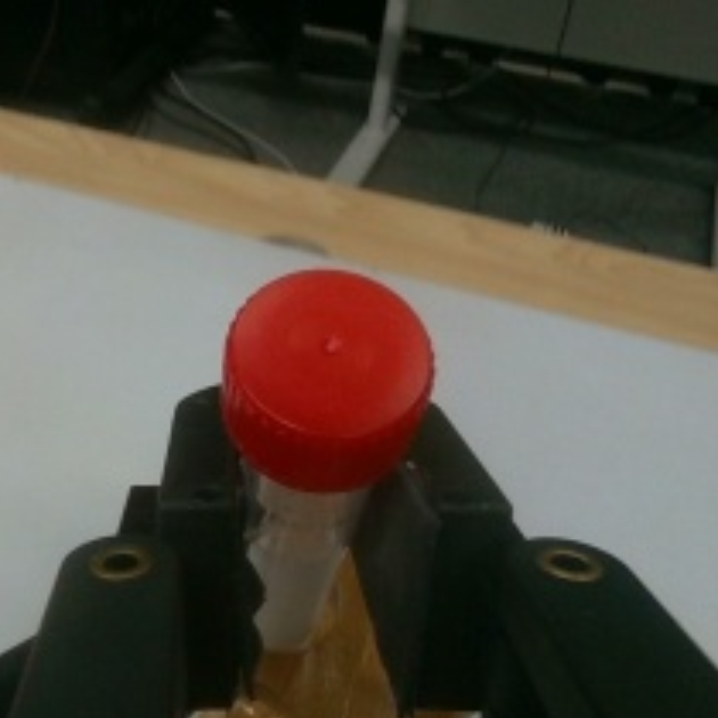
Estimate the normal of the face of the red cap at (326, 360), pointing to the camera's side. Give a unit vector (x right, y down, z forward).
[0.18, -0.51, -0.84]
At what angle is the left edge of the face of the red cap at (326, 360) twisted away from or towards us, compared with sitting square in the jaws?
towards us by 1°
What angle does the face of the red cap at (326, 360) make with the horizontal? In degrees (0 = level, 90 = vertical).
15°
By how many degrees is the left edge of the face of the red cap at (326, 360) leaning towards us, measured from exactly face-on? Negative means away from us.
10
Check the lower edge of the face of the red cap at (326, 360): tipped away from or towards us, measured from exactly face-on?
towards us
